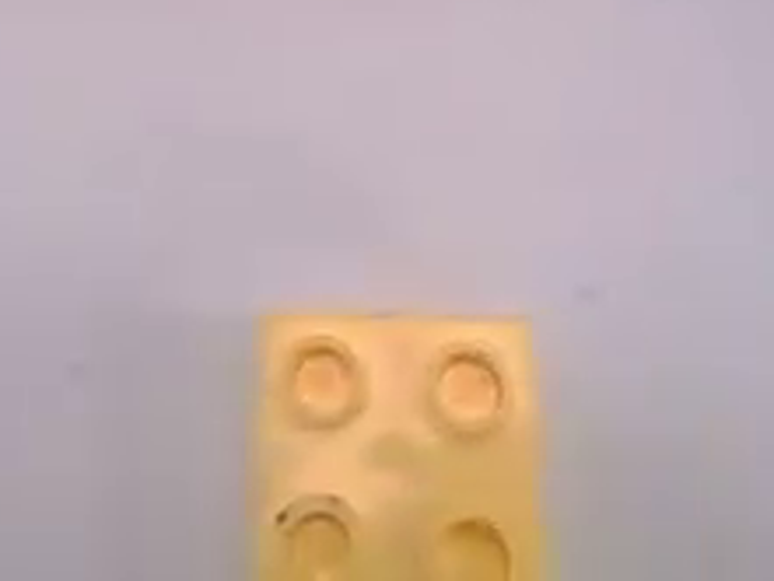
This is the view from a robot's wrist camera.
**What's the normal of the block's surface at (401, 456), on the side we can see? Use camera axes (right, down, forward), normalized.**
x=-0.06, y=-0.18, z=-0.98

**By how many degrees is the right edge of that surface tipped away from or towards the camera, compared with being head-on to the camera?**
3 degrees towards

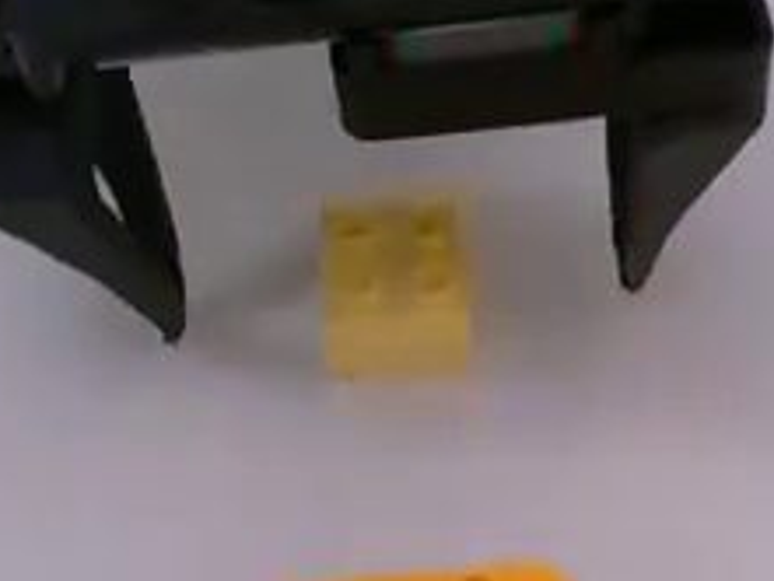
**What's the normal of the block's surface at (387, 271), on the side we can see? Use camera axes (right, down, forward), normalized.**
x=-0.03, y=-0.57, z=-0.82

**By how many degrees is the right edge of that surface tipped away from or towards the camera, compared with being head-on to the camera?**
2 degrees towards

